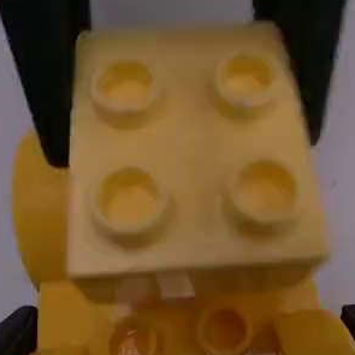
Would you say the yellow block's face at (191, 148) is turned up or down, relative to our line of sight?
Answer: Up.
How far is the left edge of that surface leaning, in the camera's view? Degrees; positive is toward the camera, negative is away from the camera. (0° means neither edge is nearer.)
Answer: -1
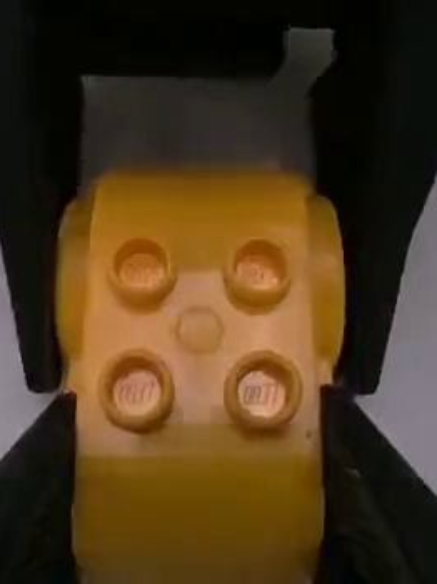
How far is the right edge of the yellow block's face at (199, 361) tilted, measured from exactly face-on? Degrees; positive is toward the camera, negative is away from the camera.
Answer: -1
